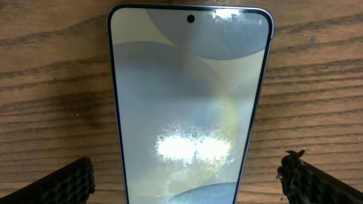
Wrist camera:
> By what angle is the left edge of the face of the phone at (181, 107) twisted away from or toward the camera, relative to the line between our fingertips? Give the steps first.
Normal (right, down, forward): [-0.02, 0.38, -0.93]
Line between the fingertips: [1.00, 0.01, 0.00]
Result: 1° away from the camera.
